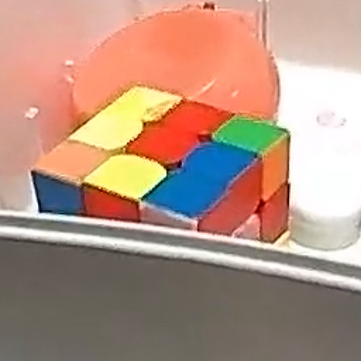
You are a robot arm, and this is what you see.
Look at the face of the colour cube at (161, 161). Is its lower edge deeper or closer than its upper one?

Closer

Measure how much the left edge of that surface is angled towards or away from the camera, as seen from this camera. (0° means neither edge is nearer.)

6 degrees away

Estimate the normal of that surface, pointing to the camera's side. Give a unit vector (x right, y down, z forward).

[-0.04, -0.81, -0.58]

